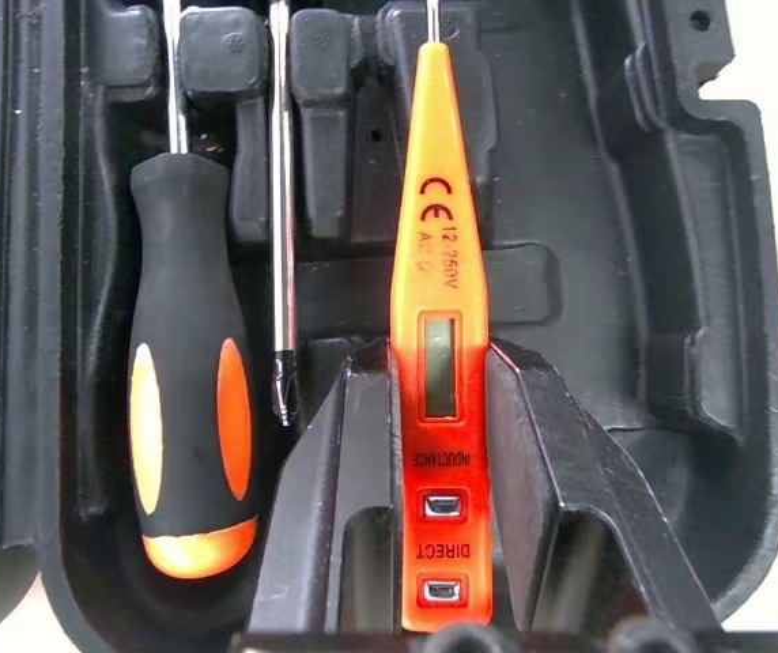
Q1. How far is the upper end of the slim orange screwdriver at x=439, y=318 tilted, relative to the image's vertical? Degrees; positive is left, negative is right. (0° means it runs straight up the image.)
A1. 1

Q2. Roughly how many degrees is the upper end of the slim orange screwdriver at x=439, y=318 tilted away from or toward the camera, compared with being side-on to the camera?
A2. away from the camera by 5 degrees

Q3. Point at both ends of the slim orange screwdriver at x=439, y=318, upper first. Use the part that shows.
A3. x=431, y=0 and x=447, y=631

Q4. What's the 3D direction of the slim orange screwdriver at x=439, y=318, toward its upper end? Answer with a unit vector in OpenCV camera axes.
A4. (-0.02, -1.00, 0.06)

